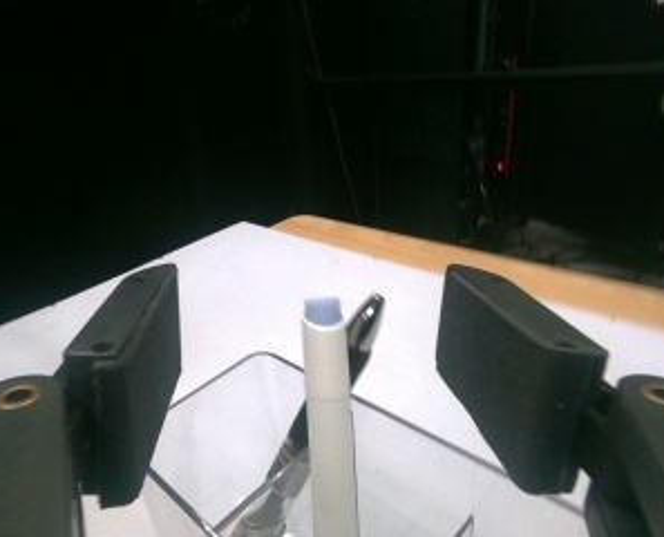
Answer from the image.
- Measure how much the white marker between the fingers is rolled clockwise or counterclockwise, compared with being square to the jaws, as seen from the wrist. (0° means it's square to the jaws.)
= 4 degrees CCW
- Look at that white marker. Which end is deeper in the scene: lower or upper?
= lower
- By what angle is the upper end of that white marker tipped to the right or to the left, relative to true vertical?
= 2 degrees right
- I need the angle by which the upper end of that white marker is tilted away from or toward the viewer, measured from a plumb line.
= 20 degrees away
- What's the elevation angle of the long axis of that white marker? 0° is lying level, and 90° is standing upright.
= 70 degrees
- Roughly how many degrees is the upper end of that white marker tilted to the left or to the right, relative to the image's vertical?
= 2 degrees left
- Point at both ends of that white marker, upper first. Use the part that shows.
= (325,298) and (335,536)
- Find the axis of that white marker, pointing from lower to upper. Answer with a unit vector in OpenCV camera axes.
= (-0.04, -0.99, -0.11)
